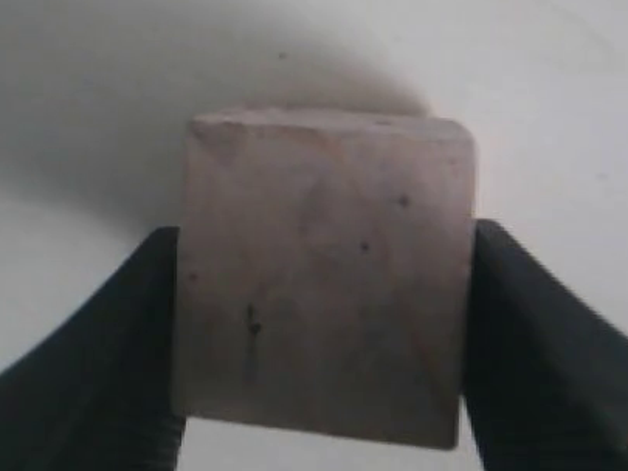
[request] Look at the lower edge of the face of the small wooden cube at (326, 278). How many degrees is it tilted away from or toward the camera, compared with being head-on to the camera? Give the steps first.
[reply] Normal (right, down, forward): x=-0.09, y=0.23, z=-0.97
Result: Away by 17 degrees
